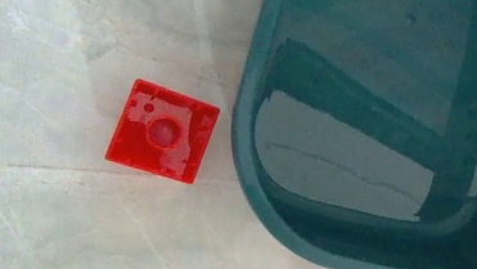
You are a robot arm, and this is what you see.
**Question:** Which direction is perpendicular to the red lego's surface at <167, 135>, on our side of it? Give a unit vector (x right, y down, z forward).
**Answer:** x=0.17, y=-0.03, z=-0.98

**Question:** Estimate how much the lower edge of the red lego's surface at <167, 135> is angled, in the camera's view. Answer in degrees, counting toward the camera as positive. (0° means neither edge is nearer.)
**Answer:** 1

